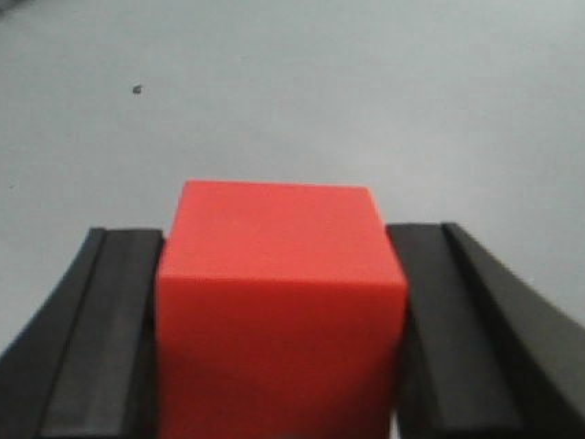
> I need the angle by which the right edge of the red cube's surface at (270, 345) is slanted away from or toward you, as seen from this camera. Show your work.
Normal (right, down, forward): [0.05, 0.52, -0.85]
Result: away by 2°
